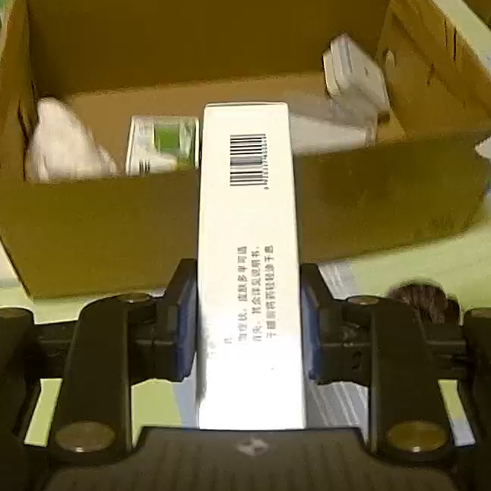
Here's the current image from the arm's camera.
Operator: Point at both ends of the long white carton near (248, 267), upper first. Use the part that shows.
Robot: (248, 102) and (249, 430)
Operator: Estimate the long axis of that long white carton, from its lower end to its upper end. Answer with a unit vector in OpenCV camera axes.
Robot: [0.00, -0.93, 0.38]
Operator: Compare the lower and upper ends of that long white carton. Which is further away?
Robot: the upper end
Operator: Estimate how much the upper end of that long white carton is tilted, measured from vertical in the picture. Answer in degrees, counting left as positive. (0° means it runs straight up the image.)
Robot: 0
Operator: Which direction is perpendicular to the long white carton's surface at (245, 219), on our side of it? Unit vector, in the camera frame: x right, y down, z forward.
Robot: [-0.06, -0.40, -0.91]
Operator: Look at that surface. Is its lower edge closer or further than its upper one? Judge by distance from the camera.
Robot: closer
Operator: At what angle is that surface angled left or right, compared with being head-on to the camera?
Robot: left by 4 degrees
